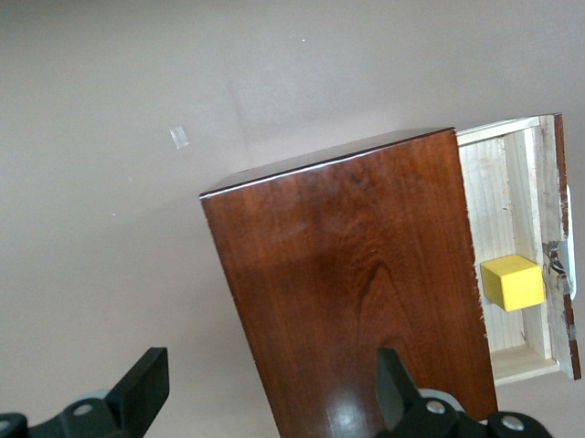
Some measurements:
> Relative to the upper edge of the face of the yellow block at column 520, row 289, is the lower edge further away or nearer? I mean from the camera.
Further away
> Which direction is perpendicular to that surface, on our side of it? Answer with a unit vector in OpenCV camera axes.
x=0.00, y=0.16, z=-0.99
